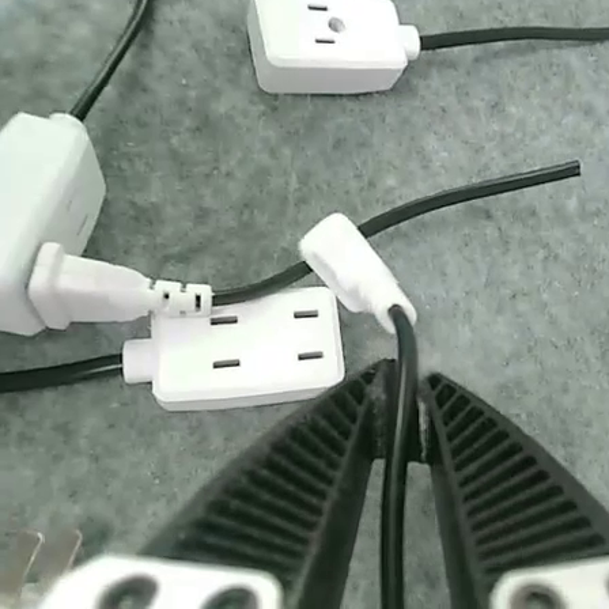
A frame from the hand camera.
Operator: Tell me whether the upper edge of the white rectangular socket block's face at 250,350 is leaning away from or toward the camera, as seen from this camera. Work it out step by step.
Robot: Normal (right, down, forward): x=0.10, y=-0.29, z=-0.95
Result: Away.
